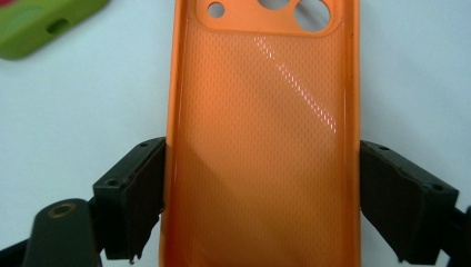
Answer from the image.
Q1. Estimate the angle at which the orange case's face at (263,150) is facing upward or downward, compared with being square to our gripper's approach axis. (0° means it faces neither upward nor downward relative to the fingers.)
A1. 26° up

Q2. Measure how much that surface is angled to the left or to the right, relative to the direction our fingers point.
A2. 1° right

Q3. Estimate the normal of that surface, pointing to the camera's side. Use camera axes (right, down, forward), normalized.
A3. x=0.02, y=-0.14, z=-0.99

